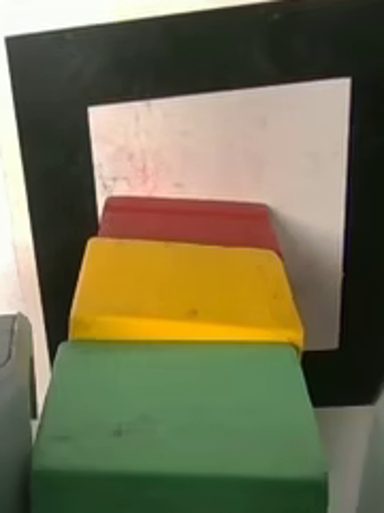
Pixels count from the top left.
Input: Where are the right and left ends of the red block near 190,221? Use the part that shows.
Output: 284,228 and 100,214
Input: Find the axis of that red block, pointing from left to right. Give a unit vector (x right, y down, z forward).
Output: [1.00, 0.09, 0.04]
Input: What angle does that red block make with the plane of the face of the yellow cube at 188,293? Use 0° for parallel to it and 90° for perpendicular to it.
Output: 1°
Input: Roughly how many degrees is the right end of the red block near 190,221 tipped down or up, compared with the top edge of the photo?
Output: down by 4°
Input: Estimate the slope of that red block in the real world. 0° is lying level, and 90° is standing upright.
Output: 2°
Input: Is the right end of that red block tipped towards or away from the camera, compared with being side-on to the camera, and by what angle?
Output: away by 2°
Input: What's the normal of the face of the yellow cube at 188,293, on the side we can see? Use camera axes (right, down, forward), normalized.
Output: [0.09, -0.92, -0.38]
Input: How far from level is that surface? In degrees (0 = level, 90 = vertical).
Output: 88°
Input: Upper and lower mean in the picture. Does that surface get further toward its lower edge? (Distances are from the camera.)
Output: no
